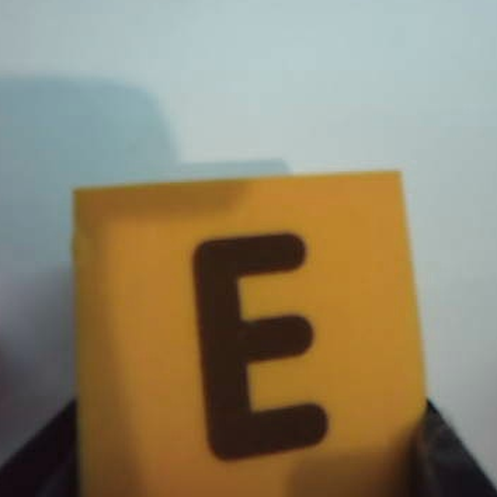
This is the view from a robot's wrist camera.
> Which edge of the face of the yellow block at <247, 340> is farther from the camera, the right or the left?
The right edge.
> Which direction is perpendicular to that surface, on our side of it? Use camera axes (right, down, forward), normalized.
(0.15, -0.07, -0.99)
